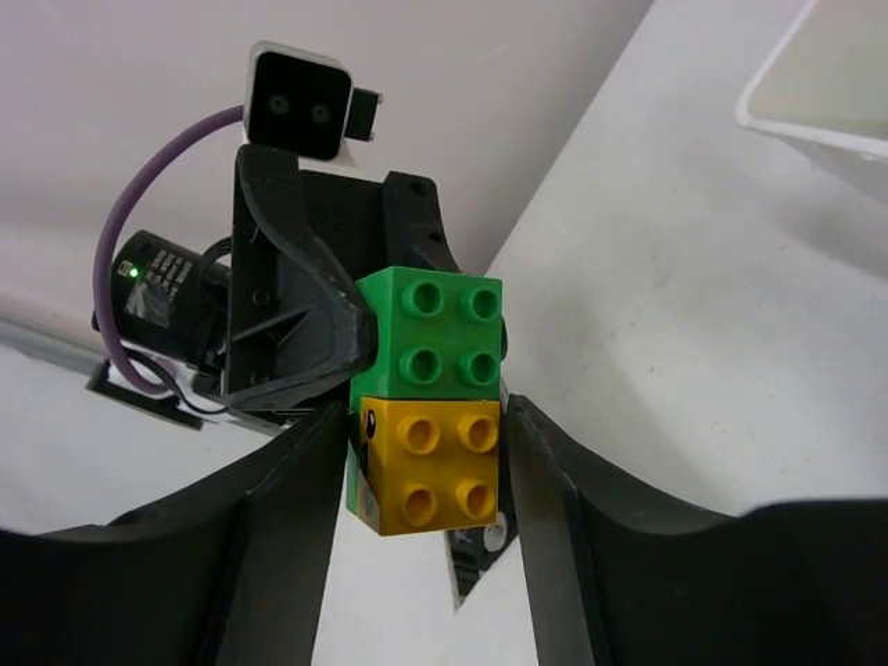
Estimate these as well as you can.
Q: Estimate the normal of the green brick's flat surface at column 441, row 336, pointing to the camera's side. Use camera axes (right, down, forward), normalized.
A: (0.38, -0.01, -0.93)
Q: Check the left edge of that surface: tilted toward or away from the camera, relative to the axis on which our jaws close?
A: Toward
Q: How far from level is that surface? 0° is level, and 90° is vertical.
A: 89°
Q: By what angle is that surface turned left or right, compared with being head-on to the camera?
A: 22° right
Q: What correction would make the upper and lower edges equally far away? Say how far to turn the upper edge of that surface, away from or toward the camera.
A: Turn it 1° toward the camera
